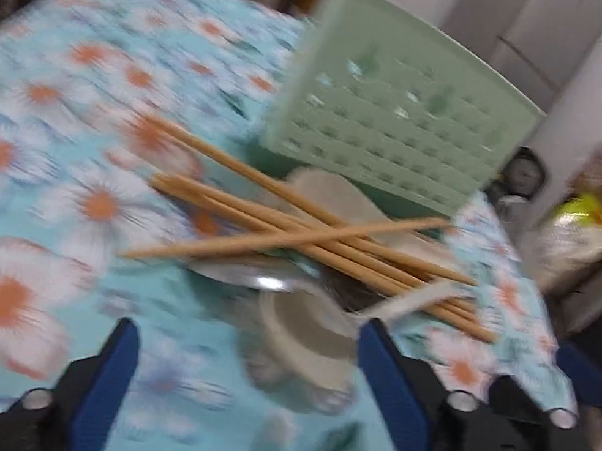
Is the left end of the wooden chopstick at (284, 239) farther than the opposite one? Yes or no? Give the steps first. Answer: Ends: left (120, 257); right (448, 219)
Axis, right to left (right, down, forward): [-0.80, 0.08, -0.59]
Result: no
